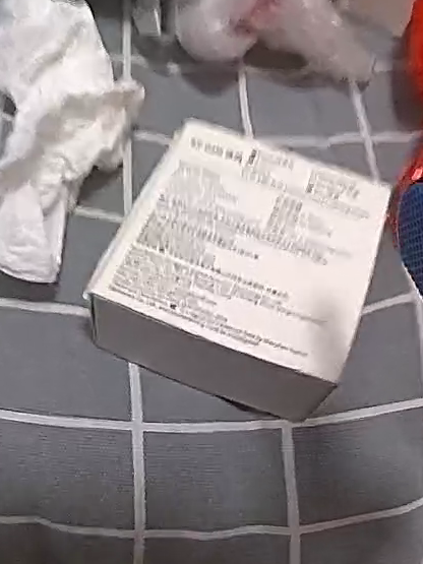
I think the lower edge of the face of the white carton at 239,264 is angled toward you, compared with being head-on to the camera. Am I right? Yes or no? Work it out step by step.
Normal (right, down, forward): x=0.13, y=-0.44, z=-0.89
Result: Yes
